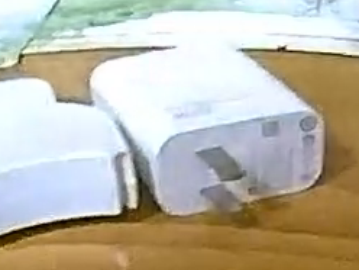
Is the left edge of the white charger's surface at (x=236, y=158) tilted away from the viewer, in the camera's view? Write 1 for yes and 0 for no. 0
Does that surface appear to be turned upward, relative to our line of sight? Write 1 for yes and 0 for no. 0
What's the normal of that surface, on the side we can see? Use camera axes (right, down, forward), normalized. [0.37, 0.40, -0.84]
